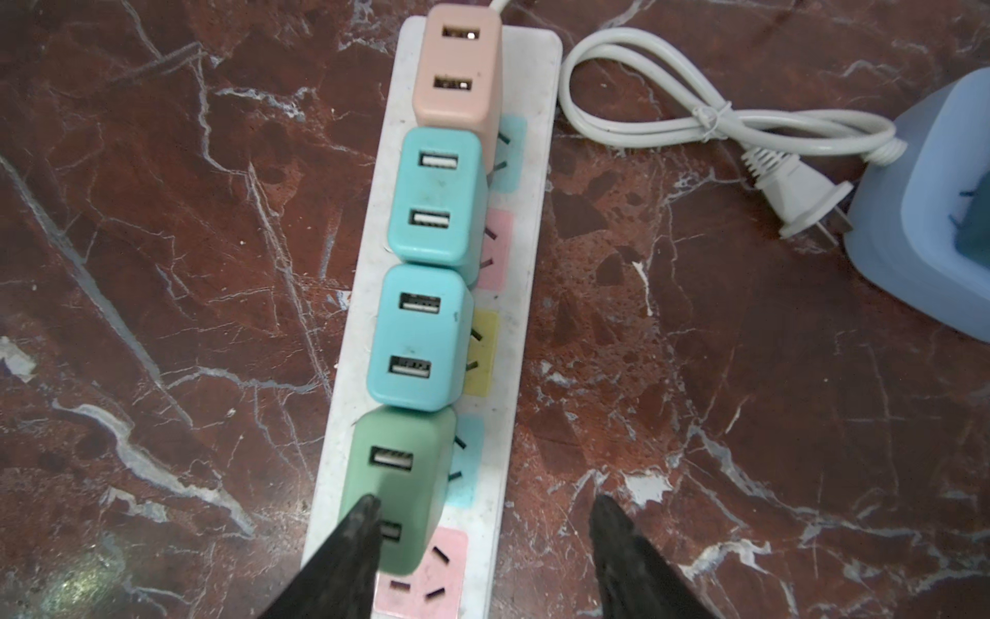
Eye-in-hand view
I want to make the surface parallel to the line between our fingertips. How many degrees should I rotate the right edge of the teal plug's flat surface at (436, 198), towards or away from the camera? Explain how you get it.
Normal (right, down, forward): x=-0.02, y=-0.13, z=-0.99
Line between the fingertips: x=1.00, y=0.00, z=0.05
Result: Turn it 4° away from the camera.
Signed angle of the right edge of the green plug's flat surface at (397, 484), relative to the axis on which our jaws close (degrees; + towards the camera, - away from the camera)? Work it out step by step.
Normal (right, down, forward): x=0.02, y=-0.14, z=-0.99
Line between the fingertips: x=1.00, y=0.00, z=0.05
Result: 2
